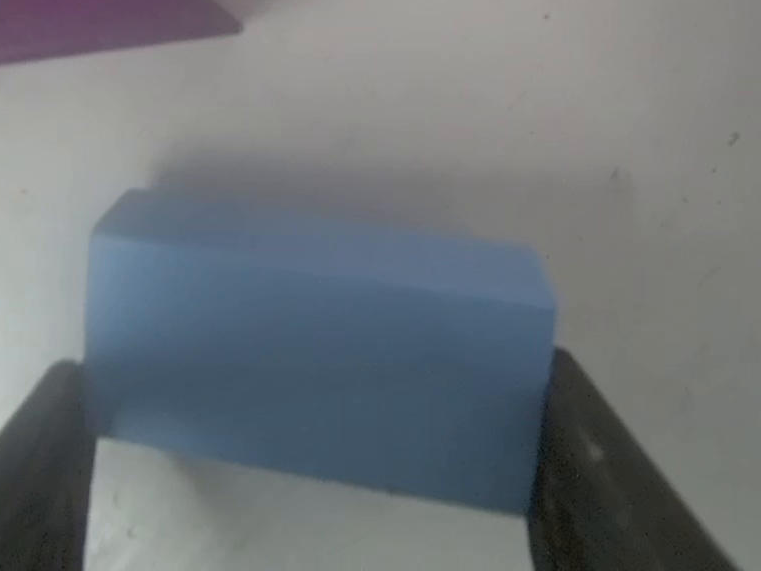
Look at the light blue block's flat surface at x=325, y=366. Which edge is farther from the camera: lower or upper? Lower.
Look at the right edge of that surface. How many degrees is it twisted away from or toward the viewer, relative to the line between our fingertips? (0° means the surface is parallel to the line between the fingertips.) Toward by 5 degrees.
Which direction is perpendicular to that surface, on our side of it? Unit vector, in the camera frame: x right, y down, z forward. x=0.11, y=0.46, z=-0.88
